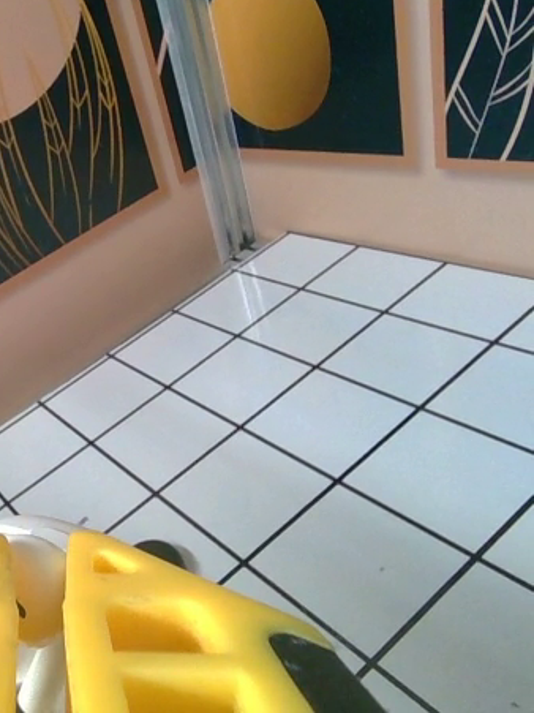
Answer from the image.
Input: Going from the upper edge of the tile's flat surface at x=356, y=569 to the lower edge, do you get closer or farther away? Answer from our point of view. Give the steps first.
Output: Normal (right, down, forward): (-0.16, -0.79, -0.60)
Result: Closer
